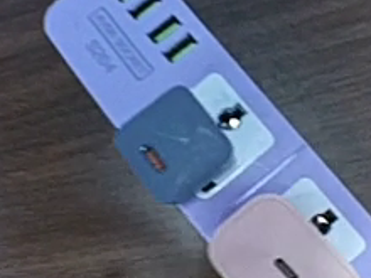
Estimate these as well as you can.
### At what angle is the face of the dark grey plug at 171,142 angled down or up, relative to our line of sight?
5° up

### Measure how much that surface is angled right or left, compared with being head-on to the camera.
7° left

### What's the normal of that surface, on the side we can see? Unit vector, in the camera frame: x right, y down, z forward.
[-0.11, -0.10, -0.99]

